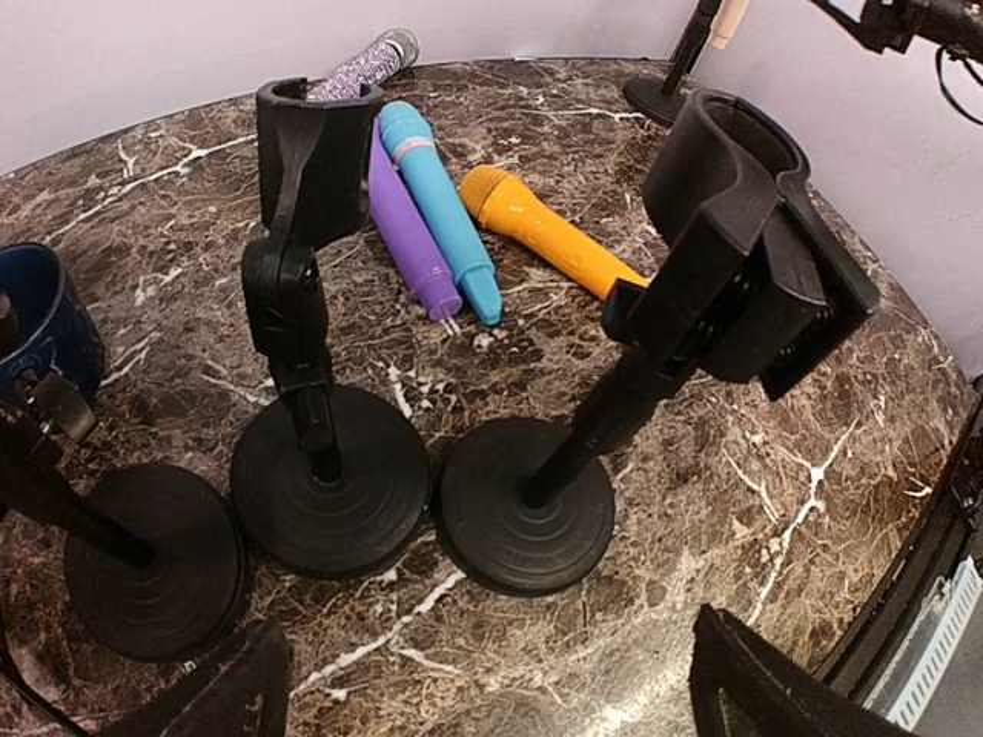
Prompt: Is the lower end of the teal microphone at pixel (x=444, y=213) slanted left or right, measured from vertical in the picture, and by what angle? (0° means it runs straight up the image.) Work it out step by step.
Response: Ends: lower (x=499, y=323); upper (x=389, y=103)
Result: 27 deg right

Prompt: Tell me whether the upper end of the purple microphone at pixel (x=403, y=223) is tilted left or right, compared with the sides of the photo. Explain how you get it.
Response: Ends: upper (x=361, y=127); lower (x=444, y=319)
Result: Left

